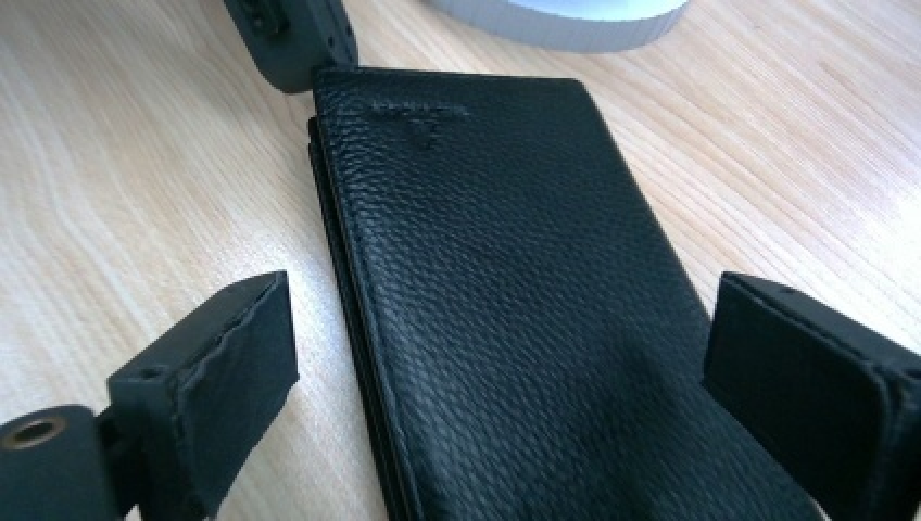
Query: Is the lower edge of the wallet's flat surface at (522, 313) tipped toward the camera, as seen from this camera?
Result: yes
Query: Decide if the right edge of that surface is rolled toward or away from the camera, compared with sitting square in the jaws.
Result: away from the camera
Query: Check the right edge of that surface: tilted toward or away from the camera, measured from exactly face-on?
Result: away from the camera
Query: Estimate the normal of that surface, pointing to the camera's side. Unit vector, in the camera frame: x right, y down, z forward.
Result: x=0.25, y=-0.46, z=-0.85
